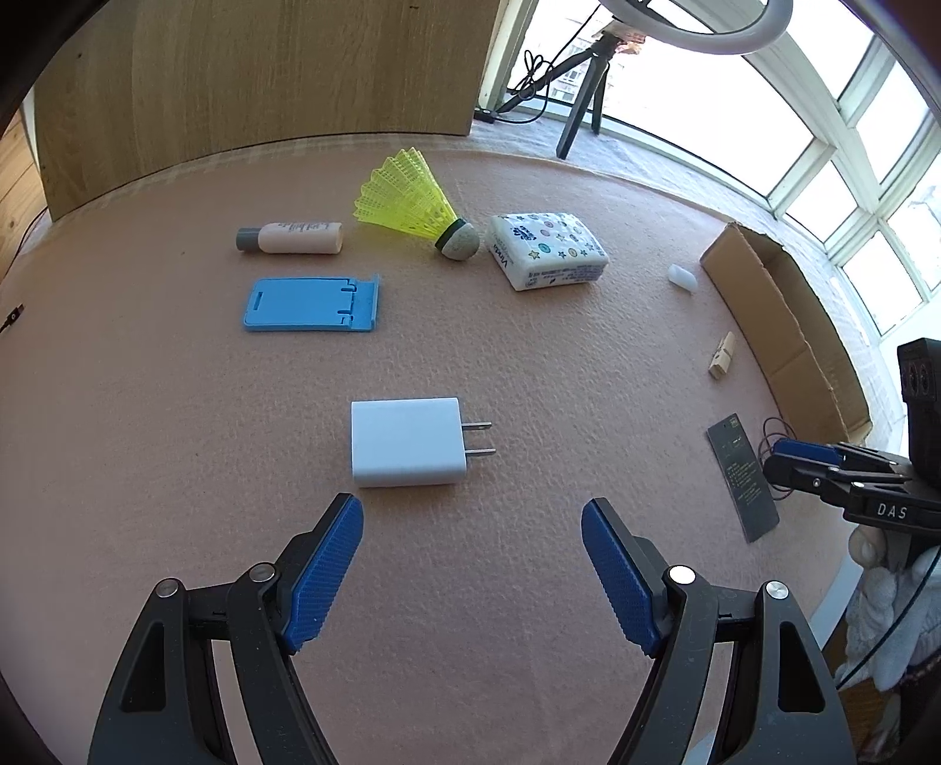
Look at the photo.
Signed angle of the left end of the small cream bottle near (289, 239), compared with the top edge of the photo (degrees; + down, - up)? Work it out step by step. Ends: left (235, 240); right (342, 240)
Result: 0
